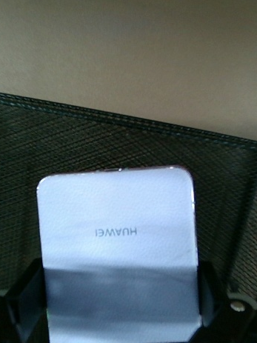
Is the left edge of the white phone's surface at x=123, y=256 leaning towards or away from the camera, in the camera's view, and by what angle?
away by 7°
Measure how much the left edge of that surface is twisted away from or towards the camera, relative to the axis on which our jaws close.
away by 3°
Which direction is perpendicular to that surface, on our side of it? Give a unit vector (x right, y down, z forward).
(-0.09, 0.03, -1.00)
